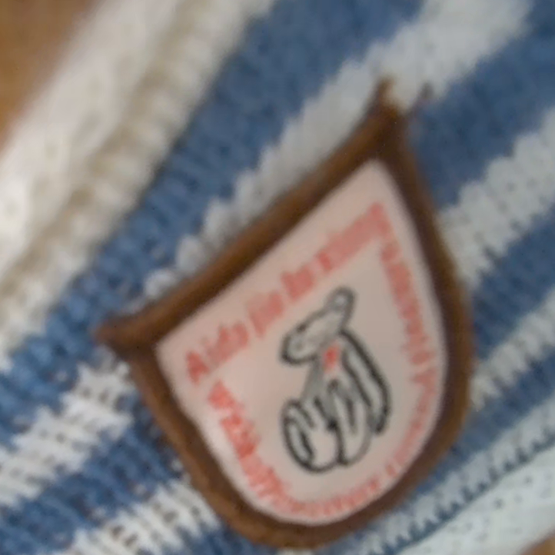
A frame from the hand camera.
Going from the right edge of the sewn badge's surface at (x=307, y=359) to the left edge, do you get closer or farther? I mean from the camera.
Closer.
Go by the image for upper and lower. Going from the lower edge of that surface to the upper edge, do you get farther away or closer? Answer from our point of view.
Closer.
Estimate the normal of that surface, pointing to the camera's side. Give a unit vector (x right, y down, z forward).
[0.40, 0.16, -0.90]
